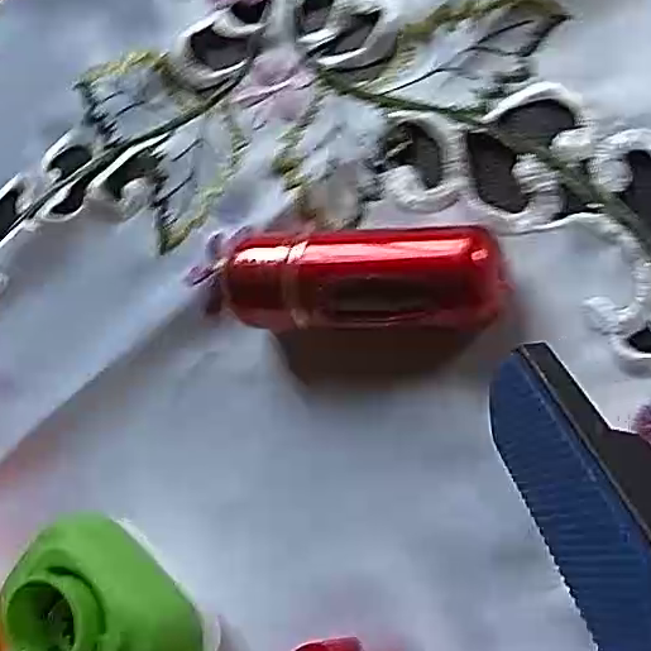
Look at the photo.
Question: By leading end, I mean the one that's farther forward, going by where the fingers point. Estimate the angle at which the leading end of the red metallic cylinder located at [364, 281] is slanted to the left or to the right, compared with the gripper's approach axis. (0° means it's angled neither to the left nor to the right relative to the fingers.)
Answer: To the left by 60 deg.

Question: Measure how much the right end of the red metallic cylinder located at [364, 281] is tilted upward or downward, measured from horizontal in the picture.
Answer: Upward by 2 deg.

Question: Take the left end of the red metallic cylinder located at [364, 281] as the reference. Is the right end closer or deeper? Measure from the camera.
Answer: Closer.

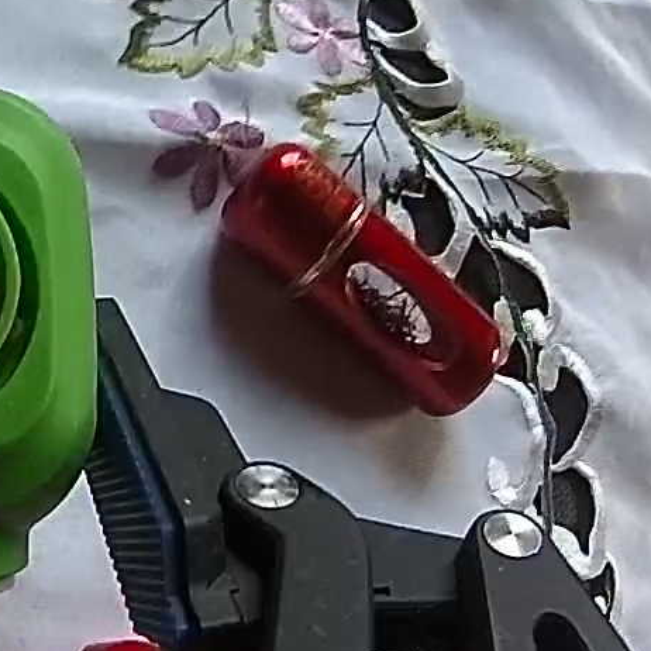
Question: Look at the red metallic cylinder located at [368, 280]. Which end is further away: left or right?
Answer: The right end.

